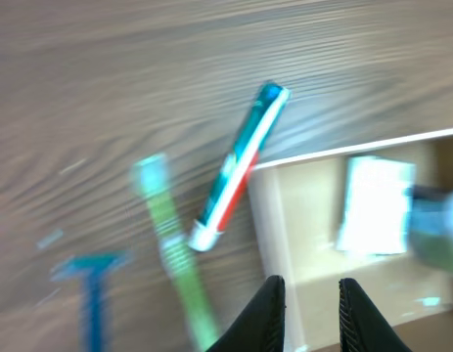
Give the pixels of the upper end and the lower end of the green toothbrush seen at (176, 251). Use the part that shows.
(144, 157) and (210, 348)
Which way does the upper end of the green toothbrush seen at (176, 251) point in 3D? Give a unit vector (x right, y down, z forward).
[-0.30, -0.95, 0.03]
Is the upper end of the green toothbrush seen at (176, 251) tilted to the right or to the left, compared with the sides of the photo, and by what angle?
left by 19 degrees
